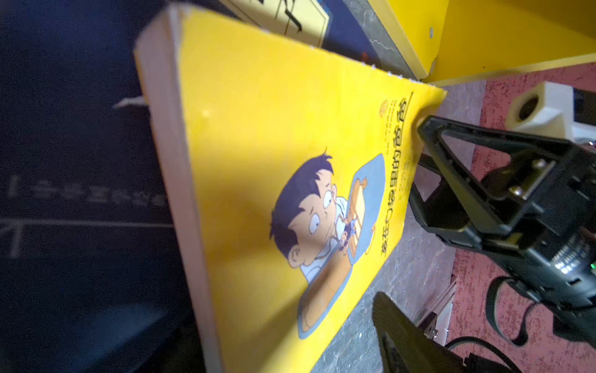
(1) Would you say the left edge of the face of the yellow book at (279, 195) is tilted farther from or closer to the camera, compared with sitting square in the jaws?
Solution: closer
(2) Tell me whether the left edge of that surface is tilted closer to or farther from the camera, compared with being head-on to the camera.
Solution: closer
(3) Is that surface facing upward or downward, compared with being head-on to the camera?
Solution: down
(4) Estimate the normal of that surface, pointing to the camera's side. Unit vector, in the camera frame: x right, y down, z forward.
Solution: (0.73, 0.24, -0.64)
